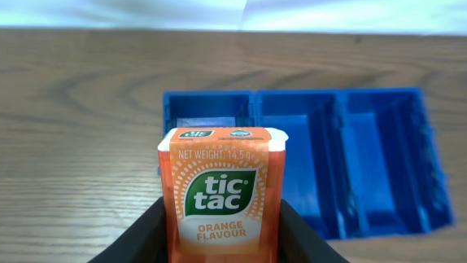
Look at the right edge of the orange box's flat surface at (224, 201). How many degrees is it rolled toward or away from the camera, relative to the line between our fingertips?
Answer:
away by 2°
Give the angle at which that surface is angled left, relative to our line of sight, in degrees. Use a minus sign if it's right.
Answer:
0
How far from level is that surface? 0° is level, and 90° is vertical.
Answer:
27°
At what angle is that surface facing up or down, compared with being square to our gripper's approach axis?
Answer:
up by 17°
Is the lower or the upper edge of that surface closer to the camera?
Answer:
upper
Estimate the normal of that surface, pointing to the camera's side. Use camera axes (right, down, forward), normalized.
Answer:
[0.03, 0.23, -0.97]
